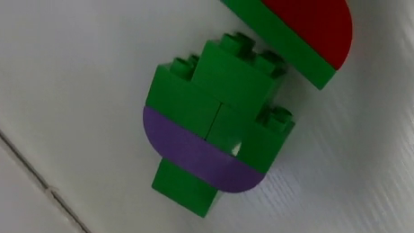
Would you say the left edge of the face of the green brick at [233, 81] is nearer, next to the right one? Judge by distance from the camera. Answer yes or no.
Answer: no
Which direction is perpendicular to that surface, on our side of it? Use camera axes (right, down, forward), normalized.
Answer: (-0.36, 0.21, -0.91)
